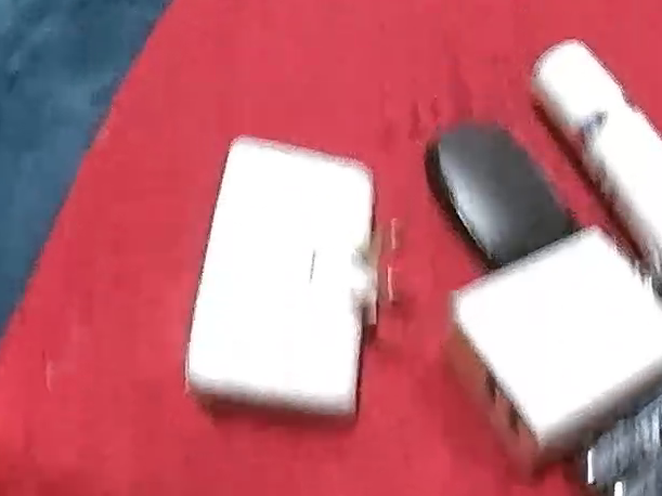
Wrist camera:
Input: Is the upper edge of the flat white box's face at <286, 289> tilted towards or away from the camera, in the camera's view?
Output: away
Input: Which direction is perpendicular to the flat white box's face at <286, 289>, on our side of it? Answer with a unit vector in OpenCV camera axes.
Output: (0.17, -0.50, -0.85)
